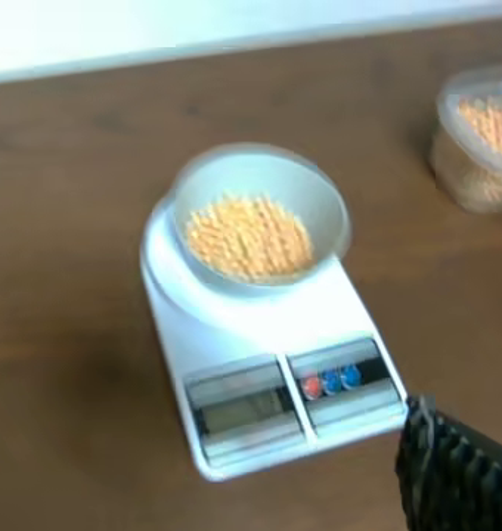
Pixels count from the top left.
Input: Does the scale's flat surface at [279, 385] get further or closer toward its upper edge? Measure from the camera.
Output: Further.
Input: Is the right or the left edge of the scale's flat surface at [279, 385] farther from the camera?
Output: Right.
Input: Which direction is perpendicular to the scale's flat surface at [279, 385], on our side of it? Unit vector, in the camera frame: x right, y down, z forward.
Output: [0.22, -0.47, -0.86]
